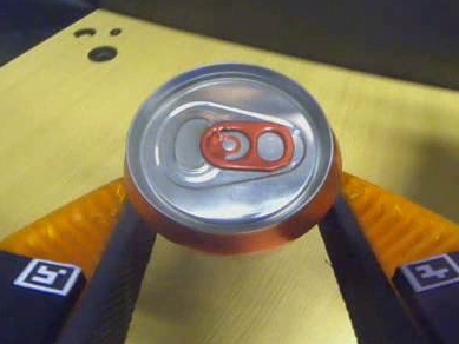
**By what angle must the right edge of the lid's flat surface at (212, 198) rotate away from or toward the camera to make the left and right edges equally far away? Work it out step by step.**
Normal (right, down, forward): (-0.03, -0.14, -0.99)
Result: turn it away from the camera by 4 degrees

